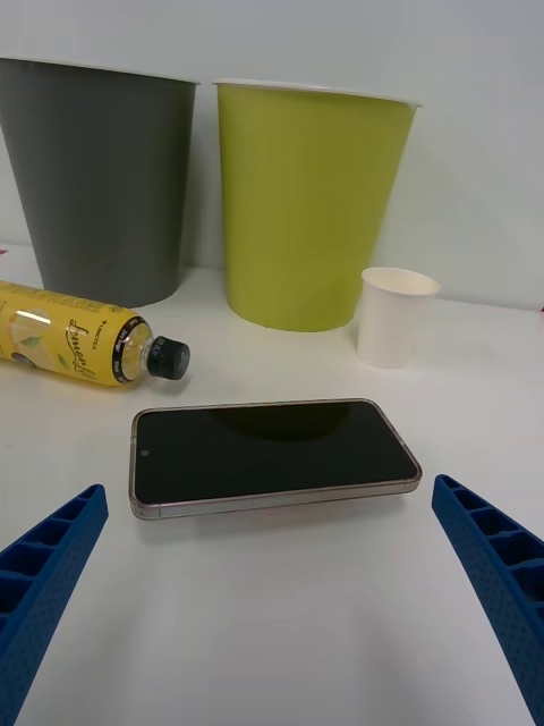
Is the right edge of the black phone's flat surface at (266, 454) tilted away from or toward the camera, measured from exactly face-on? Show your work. Normal (right, down, forward): [0.11, -0.85, -0.51]
Result: away from the camera
